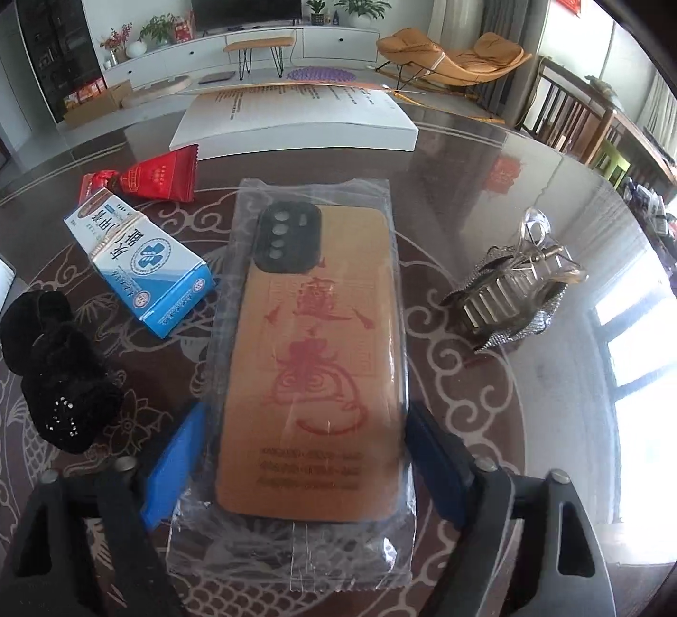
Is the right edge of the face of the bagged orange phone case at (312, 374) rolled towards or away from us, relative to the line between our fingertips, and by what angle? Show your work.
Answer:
Normal (right, down, forward): [0.05, -0.46, -0.89]
Line between the fingertips: [0.99, 0.01, 0.13]
Result: Towards by 4 degrees
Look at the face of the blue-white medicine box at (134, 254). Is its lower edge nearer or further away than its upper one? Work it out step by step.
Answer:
Normal (right, down, forward): [0.09, -0.49, -0.87]
Result: Nearer
